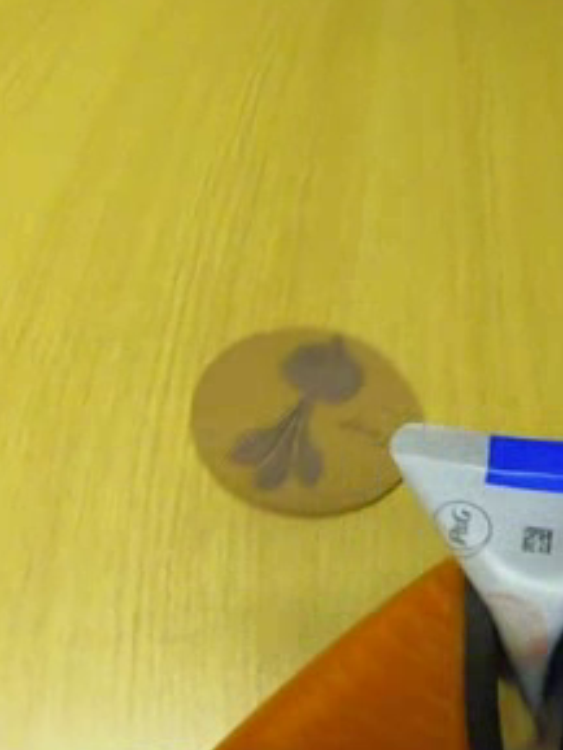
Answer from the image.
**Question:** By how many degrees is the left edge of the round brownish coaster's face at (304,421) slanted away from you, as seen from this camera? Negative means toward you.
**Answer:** -5

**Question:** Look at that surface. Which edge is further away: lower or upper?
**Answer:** The upper edge

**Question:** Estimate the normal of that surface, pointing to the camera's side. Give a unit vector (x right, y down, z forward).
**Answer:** x=0.05, y=-0.55, z=-0.83

